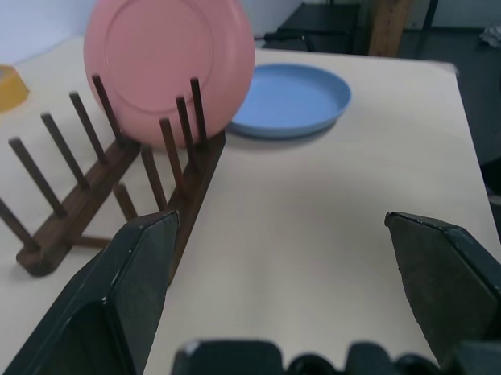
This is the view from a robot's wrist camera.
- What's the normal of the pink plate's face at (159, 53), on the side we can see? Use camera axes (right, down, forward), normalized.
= [-0.19, 0.23, -0.95]
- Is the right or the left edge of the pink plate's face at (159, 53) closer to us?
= the right edge
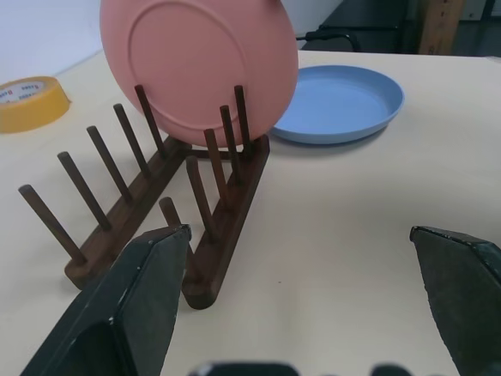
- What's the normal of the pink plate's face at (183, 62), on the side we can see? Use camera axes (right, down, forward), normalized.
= [-0.21, 0.62, -0.76]
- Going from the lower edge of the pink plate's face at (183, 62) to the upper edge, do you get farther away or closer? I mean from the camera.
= closer
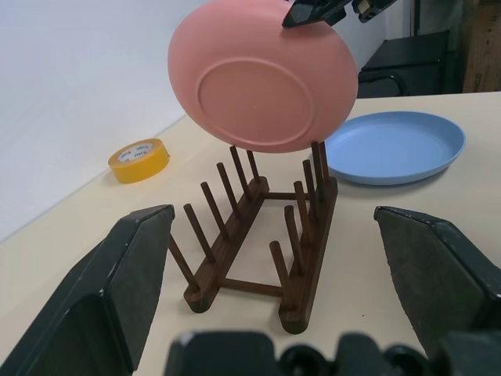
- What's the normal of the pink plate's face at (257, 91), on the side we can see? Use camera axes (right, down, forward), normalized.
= [-0.23, 0.81, -0.53]
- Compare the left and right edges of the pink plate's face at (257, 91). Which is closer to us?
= the right edge
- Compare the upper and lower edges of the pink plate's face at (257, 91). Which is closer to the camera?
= the upper edge
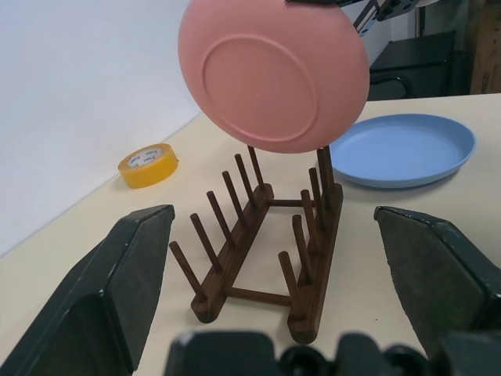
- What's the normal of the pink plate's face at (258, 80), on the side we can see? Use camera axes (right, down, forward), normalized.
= [-0.42, 0.68, -0.60]
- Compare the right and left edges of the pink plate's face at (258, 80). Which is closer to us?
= the right edge
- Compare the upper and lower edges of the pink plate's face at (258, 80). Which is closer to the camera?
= the upper edge
